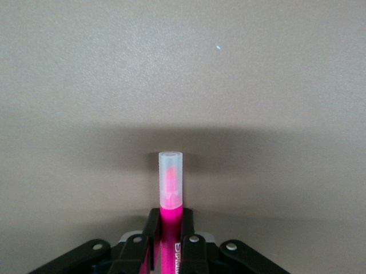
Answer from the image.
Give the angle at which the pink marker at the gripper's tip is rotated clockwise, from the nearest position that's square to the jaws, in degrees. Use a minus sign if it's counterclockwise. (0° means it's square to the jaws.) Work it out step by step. Ends: lower (x=170, y=273); upper (x=170, y=152)
Axis, upper to lower (right, down, forward): x=-0.01, y=0.99, z=0.15
Fingers: x=0.01, y=-0.08, z=1.00
Result: 2
